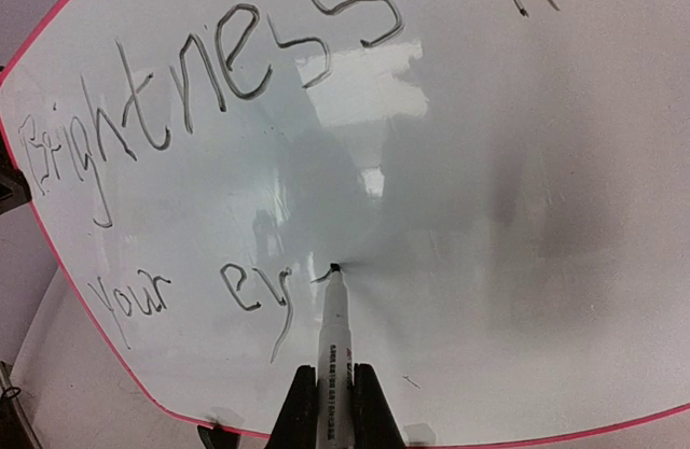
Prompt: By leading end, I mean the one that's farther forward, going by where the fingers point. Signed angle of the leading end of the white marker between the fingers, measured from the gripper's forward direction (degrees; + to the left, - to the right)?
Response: 0

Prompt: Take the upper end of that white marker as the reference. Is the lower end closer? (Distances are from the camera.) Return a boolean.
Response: True

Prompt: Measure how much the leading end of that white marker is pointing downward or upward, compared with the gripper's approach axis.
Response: Downward by 13 degrees

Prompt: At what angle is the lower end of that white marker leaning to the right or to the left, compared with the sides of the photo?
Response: 0 degrees

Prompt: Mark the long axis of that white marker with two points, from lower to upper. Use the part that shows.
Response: <335, 448> and <336, 265>

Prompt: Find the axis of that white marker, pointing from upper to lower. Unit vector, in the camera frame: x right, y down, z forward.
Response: [0.02, 0.32, -0.95]

